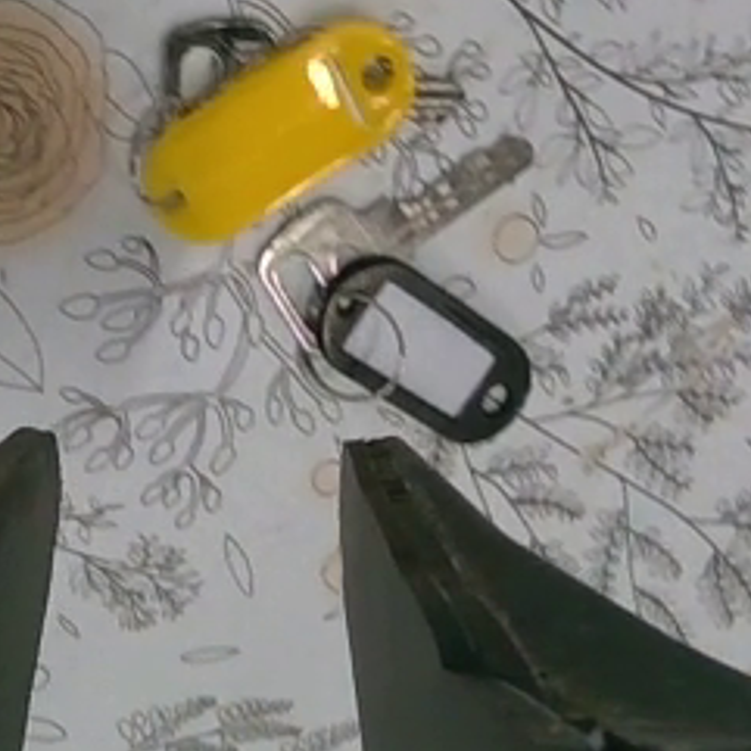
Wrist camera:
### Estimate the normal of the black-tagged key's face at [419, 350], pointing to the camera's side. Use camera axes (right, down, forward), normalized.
[0.43, 0.39, -0.82]

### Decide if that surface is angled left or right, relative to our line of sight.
right

